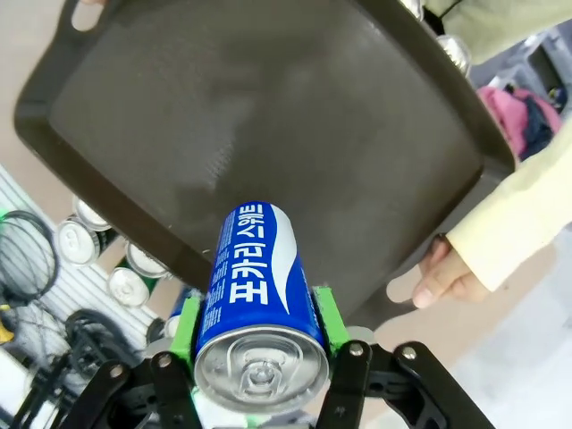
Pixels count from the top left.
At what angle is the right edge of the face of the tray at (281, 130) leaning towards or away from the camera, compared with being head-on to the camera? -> away from the camera by 4°
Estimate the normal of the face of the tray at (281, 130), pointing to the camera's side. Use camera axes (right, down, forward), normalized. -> (0.08, 0.34, -0.94)
